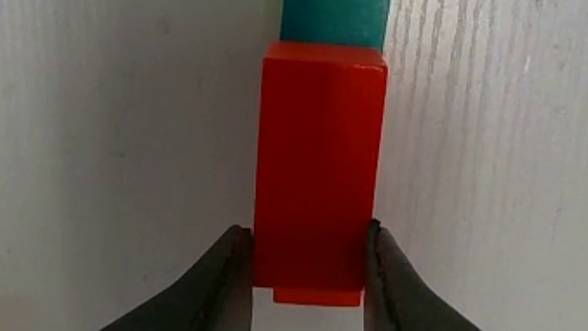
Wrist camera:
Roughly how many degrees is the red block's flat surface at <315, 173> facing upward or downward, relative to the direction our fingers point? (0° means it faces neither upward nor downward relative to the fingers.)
34 degrees upward
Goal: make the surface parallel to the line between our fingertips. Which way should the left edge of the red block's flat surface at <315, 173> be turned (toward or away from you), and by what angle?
Turn it 2 degrees away from me
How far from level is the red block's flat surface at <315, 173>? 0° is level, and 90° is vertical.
1 degree
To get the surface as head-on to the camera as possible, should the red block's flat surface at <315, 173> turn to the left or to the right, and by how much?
Turn it 1 degree to the right
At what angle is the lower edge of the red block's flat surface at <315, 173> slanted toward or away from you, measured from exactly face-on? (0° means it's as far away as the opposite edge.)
18 degrees away from me
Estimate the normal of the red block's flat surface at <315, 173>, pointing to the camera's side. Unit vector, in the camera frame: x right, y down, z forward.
[-0.04, 0.29, -0.96]
